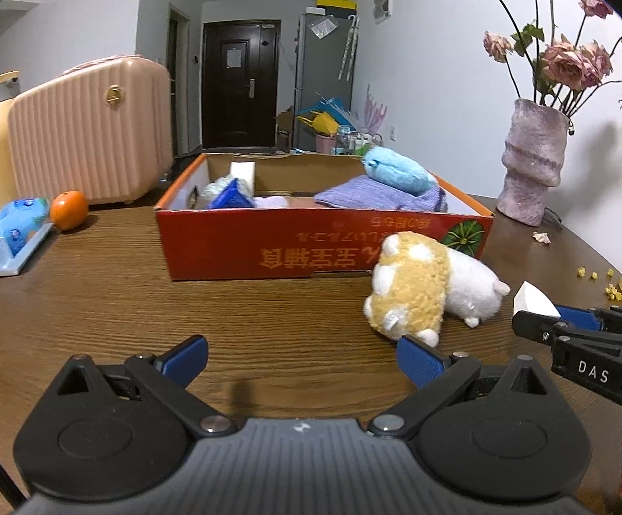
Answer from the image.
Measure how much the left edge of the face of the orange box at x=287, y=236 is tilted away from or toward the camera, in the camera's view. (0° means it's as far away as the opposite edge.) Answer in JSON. {"direction": "toward", "degrees": 5}
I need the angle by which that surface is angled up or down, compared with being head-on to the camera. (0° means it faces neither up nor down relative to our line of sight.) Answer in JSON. {"direction": "down", "degrees": 30}
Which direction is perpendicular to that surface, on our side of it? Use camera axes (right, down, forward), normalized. [0.14, 0.56, -0.82]
